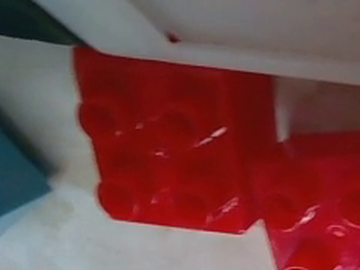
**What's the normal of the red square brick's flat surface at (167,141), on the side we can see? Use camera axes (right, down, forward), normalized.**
(-0.55, 0.27, -0.79)

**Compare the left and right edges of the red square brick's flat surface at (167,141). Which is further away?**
Left

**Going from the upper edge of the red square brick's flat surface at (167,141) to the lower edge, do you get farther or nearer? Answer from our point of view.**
Farther

